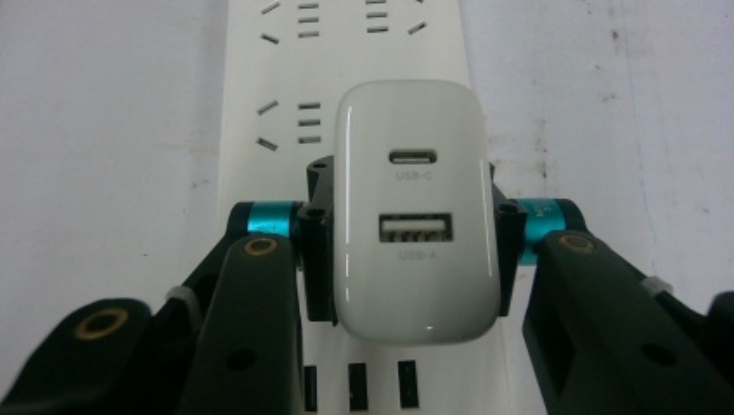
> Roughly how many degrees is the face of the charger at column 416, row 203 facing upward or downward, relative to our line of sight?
14 deg up
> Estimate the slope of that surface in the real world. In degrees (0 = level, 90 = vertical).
4 deg
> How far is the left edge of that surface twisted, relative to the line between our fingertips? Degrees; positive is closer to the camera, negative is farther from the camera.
1
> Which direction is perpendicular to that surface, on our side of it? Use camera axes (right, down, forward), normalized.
(0.03, -0.23, -0.97)
